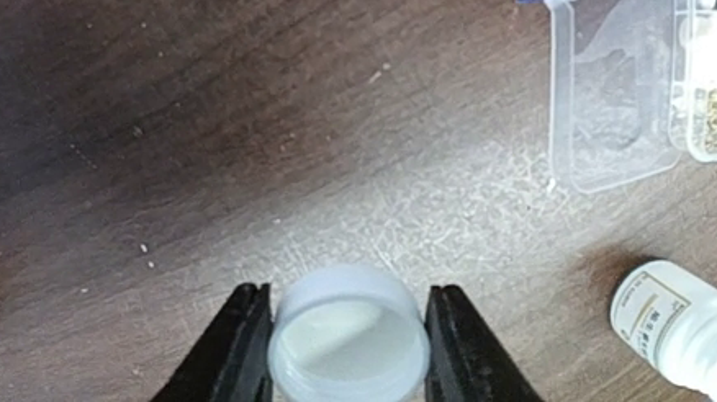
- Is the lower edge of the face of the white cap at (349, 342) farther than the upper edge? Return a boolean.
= True
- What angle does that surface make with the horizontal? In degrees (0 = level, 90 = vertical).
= 7 degrees.
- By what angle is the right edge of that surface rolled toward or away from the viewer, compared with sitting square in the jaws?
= 0 degrees.
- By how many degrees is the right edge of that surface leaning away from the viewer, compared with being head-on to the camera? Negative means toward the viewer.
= 0
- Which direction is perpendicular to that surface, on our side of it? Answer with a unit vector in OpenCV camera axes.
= (0.01, 0.22, -0.98)
